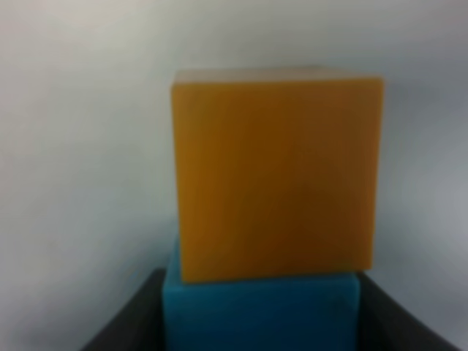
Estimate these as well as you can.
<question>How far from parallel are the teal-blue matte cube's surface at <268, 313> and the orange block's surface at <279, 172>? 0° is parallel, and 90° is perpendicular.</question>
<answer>1°</answer>
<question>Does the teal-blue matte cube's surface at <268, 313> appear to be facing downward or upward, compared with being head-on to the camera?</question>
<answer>downward</answer>
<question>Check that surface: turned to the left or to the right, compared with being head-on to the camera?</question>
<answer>to the right</answer>
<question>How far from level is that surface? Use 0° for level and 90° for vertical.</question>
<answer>4°</answer>
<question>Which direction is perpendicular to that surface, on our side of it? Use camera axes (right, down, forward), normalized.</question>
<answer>x=0.08, y=0.31, z=-0.95</answer>
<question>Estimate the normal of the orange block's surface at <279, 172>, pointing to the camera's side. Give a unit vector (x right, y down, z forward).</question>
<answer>x=0.09, y=0.32, z=-0.94</answer>
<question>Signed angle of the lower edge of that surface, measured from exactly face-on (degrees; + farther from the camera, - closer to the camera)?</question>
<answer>19</answer>
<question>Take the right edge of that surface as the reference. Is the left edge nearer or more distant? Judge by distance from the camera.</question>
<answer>nearer</answer>
